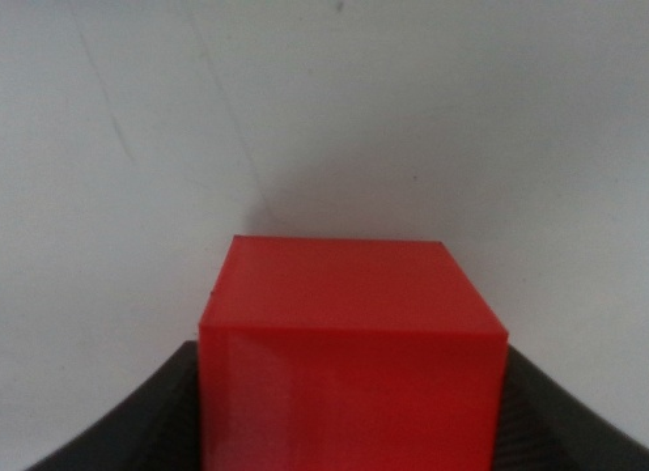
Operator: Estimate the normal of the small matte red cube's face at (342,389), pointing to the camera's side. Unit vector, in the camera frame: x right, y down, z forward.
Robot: (0.08, 0.26, -0.96)
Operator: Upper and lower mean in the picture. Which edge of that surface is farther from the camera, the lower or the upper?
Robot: lower
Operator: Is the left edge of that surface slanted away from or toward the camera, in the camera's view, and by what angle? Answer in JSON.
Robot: {"direction": "toward", "degrees": 7}
